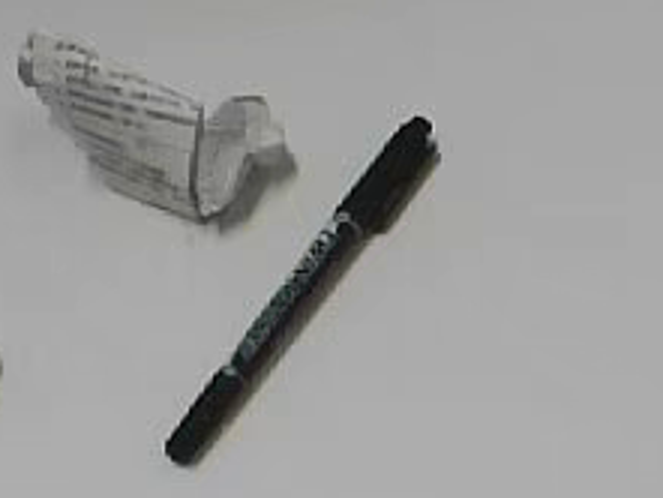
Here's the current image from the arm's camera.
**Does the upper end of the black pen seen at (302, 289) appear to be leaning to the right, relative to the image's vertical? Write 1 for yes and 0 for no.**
1

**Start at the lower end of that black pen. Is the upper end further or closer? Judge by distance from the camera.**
further

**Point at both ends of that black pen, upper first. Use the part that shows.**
(430, 123) and (170, 459)

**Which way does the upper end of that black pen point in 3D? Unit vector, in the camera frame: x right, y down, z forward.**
[0.52, -0.68, 0.51]

